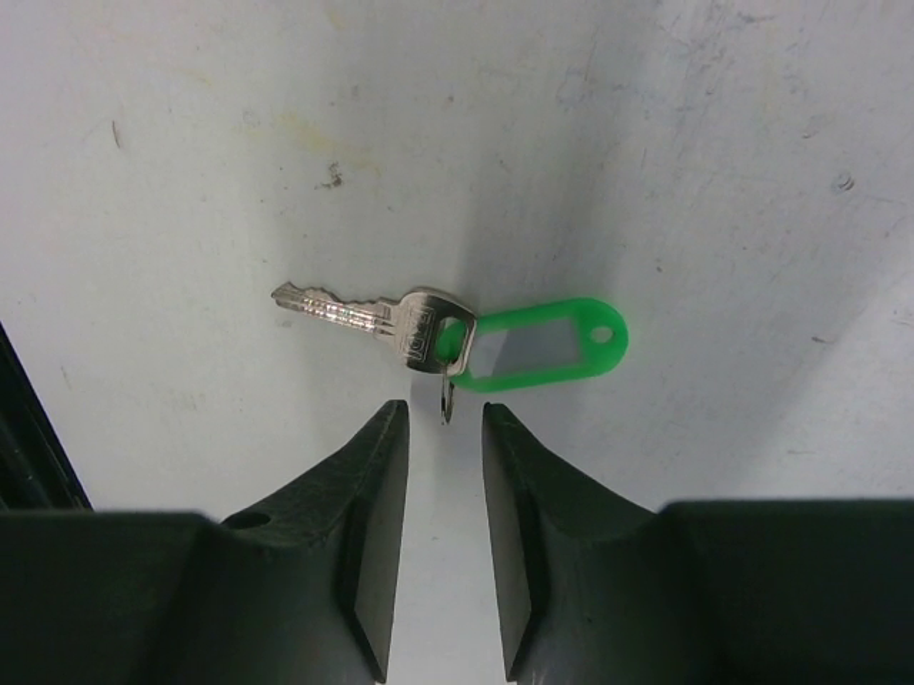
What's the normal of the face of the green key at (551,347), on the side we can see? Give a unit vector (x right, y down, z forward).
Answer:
x=-0.21, y=0.62, z=-0.76
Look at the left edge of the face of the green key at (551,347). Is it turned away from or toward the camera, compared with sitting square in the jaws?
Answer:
away from the camera
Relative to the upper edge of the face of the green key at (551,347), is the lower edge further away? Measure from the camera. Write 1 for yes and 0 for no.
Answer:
1
